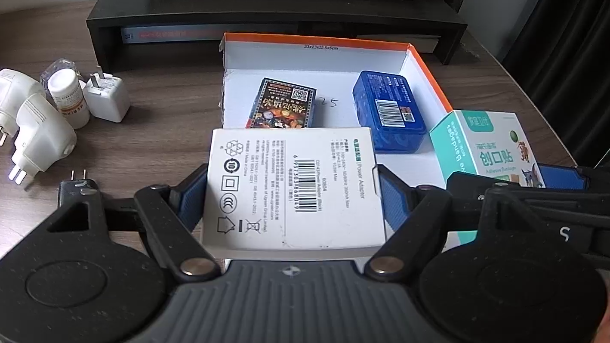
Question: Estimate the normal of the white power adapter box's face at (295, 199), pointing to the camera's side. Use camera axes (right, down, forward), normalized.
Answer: (0.04, -0.38, -0.92)

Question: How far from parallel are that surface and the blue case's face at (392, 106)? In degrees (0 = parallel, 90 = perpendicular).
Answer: 12°

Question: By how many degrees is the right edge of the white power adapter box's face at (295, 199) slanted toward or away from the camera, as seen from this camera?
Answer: 1° away from the camera

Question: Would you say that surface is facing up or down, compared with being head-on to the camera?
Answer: Up

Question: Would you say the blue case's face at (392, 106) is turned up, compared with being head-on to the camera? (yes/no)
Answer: Yes

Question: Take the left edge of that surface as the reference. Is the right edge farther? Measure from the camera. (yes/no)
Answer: Yes

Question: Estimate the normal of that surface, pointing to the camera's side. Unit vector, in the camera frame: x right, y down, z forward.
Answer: (0.18, -0.51, -0.84)

